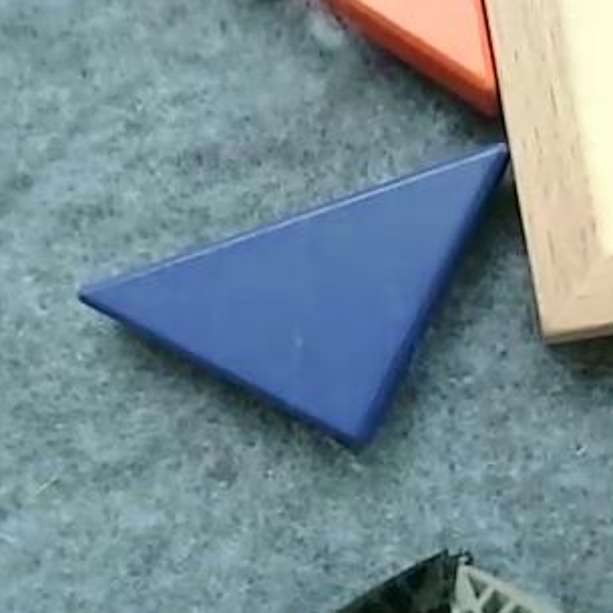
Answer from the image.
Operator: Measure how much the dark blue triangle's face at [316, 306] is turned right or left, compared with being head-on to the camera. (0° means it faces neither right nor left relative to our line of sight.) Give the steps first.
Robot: Normal (right, down, forward): [-0.24, -0.20, -0.95]
Result: 14 degrees left
